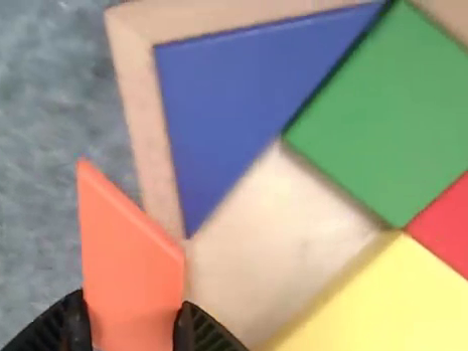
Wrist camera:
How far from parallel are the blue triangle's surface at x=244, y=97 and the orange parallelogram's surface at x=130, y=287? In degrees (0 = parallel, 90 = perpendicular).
6 degrees
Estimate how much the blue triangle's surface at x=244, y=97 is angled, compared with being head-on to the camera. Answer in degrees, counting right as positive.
1
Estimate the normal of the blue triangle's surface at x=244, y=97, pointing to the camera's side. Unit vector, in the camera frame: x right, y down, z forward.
[0.00, 0.29, -0.96]
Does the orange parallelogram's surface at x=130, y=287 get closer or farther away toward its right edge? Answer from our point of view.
closer
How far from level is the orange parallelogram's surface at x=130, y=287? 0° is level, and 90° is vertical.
7 degrees
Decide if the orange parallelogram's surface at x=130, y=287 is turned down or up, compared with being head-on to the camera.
down
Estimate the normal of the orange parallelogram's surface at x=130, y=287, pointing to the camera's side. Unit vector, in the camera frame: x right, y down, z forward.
[-0.08, 0.35, -0.93]
